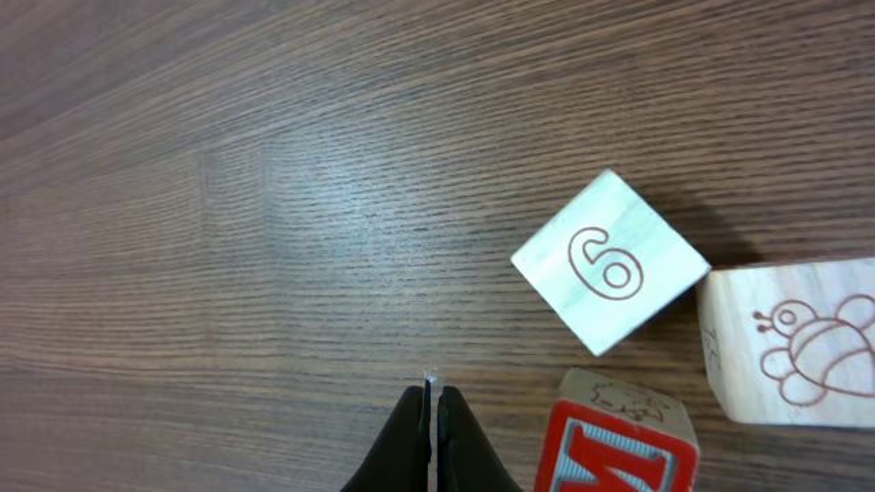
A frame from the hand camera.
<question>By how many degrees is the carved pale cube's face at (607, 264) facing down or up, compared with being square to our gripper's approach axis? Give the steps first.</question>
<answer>Normal (right, down, forward): [-0.39, -0.01, -0.92]
Fingers: [0.00, -0.42, 0.91]
Result: Up by 25°</answer>
